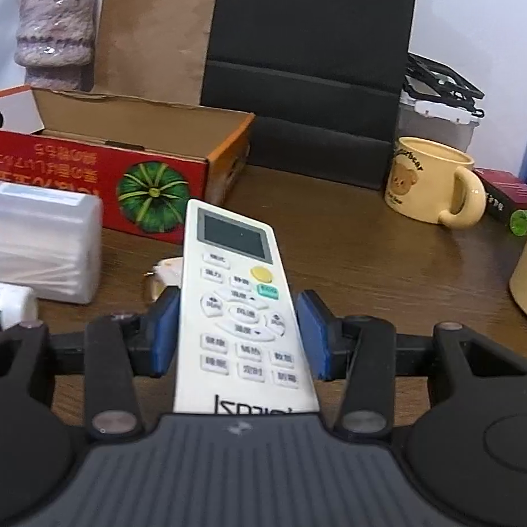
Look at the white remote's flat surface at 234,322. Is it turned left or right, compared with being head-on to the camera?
right
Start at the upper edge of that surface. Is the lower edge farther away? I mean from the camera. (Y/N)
N
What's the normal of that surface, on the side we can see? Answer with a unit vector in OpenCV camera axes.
(0.42, -0.77, -0.48)
